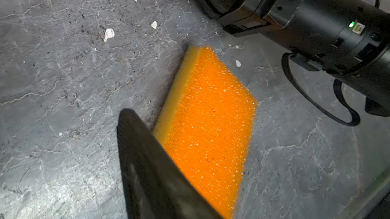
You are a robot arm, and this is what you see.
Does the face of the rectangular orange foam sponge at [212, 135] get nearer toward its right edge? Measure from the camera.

no

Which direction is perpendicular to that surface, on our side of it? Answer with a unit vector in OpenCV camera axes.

[0.76, -0.01, -0.65]

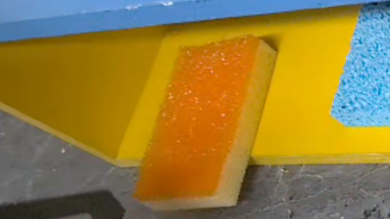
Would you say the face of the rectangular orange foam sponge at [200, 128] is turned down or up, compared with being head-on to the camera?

up

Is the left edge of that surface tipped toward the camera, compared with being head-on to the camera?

no

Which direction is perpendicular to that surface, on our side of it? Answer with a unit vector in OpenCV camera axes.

[-0.69, -0.47, -0.55]

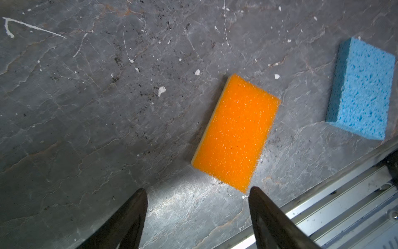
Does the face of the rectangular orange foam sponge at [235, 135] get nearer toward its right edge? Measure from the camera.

no

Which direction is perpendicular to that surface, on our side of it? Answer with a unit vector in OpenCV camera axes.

[0.10, -0.04, -0.99]

